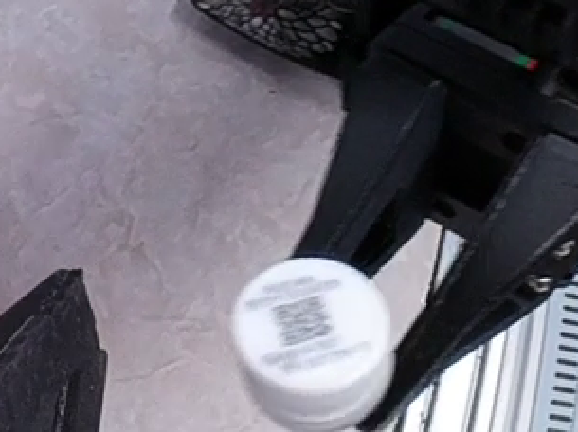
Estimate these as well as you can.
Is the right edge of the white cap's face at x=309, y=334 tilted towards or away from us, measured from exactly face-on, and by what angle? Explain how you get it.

Normal (right, down, forward): x=-0.05, y=-0.40, z=-0.92
Result: 1 degree towards us.

